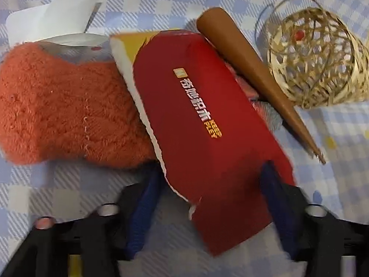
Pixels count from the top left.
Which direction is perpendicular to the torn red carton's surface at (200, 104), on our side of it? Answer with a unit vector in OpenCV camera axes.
(0.25, -0.47, -0.84)
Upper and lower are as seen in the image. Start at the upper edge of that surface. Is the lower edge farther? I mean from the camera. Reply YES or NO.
NO
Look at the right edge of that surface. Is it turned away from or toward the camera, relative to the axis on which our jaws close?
away
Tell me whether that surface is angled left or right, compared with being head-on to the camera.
right
